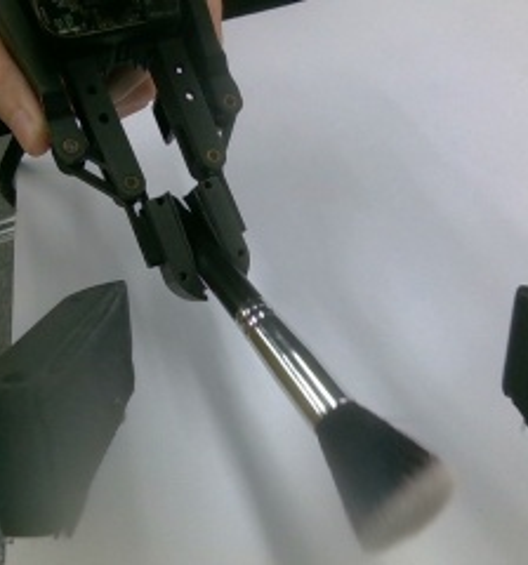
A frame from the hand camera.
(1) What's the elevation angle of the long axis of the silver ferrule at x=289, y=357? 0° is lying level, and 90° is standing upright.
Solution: 5°
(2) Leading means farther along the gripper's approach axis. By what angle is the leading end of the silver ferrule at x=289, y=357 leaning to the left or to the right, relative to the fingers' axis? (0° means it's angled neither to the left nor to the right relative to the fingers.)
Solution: 33° left
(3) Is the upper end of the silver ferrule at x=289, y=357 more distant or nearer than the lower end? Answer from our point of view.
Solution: more distant
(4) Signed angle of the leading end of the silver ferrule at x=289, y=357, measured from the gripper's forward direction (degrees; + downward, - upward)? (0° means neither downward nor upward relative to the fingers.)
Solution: -23
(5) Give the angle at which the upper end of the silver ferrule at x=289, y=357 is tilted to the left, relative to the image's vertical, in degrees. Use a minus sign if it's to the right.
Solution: 40
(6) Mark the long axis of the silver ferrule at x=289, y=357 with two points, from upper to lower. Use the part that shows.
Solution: x=246, y=305 and x=333, y=411
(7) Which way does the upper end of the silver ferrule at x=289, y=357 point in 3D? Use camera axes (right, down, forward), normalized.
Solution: [-0.51, -0.57, 0.65]
